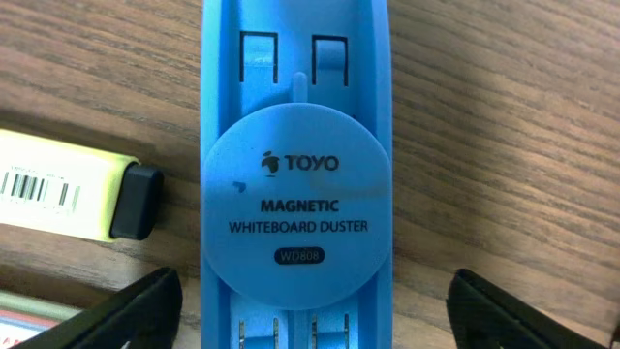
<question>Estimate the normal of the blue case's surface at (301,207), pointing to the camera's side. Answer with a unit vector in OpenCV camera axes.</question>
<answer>x=0.11, y=-0.01, z=-0.99</answer>
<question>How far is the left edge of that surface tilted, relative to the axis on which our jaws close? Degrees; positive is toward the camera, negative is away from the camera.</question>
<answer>7</answer>
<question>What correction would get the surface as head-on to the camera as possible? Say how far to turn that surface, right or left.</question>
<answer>Turn it left by 5°.</answer>
